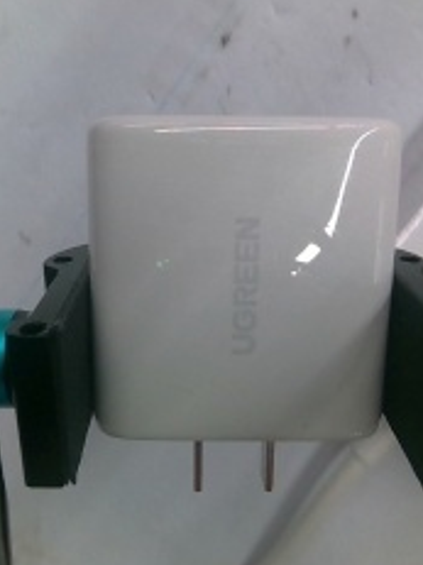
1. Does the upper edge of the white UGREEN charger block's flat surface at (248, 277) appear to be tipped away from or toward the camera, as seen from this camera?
Toward the camera
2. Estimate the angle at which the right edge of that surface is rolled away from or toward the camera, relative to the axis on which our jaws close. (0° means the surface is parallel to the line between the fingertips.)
1° toward the camera
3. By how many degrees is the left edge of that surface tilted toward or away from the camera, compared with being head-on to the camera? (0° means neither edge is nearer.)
6° toward the camera
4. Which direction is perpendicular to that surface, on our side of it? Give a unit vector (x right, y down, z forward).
[0.04, 0.16, -0.99]
